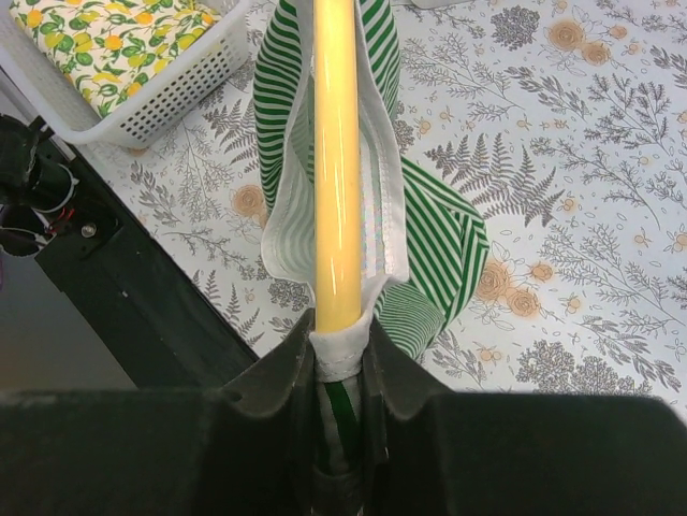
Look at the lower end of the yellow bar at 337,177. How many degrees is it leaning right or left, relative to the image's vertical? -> 1° right.
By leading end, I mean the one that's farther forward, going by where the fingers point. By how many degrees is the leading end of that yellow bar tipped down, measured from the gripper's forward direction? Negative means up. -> -33
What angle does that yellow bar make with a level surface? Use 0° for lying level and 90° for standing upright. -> 5°.
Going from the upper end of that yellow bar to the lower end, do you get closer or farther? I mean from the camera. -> Closer.
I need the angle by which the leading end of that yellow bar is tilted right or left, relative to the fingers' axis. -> 2° left.
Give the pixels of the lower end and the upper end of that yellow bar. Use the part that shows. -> 340,331 and 334,0
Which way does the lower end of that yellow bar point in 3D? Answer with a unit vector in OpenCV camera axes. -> (0.02, 0.99, -0.13)
